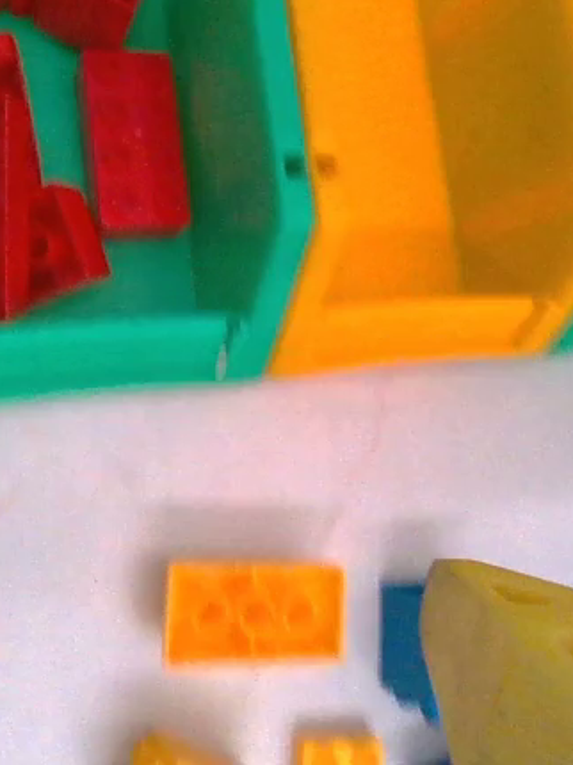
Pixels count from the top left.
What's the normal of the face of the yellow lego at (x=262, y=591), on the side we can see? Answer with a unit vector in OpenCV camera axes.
[0.45, -0.06, -0.89]

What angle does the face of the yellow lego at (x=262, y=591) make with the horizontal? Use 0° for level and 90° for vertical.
1°

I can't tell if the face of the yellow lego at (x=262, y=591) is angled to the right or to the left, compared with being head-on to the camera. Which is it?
Right

